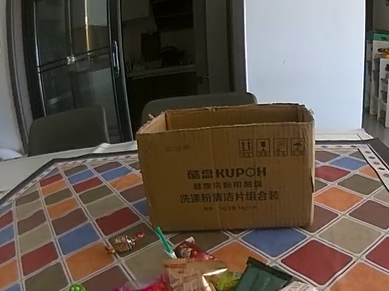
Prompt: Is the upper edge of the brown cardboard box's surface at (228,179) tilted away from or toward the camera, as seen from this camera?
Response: toward the camera

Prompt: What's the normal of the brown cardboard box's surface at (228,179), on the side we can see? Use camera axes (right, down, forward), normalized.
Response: (-0.20, 0.31, -0.93)

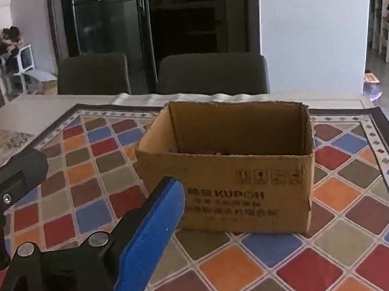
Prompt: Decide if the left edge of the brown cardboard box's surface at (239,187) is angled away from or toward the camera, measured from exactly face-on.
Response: away from the camera

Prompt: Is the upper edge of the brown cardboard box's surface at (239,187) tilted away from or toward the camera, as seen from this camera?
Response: toward the camera

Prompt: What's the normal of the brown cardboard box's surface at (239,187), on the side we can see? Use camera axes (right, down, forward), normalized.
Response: (-0.27, 0.57, -0.78)

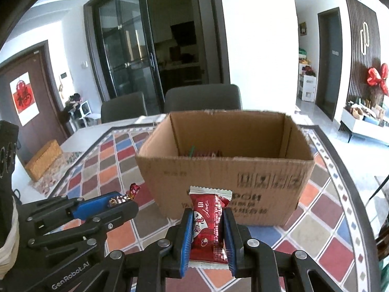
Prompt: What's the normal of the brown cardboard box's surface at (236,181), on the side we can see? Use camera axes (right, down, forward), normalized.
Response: (-0.24, 0.57, -0.79)

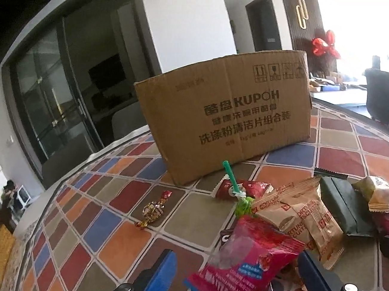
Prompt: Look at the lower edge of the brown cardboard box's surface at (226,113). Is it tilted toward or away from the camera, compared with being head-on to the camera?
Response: away from the camera

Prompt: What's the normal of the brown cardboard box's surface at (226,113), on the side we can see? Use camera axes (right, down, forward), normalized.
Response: (0.18, 0.36, -0.92)

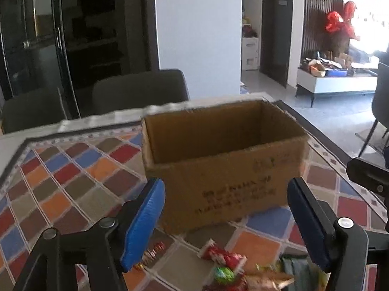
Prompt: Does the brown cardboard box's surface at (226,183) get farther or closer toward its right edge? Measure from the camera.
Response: farther

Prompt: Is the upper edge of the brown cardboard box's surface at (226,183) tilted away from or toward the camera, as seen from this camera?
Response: toward the camera

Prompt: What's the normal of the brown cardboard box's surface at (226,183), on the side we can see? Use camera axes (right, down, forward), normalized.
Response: (0.20, 0.56, -0.80)

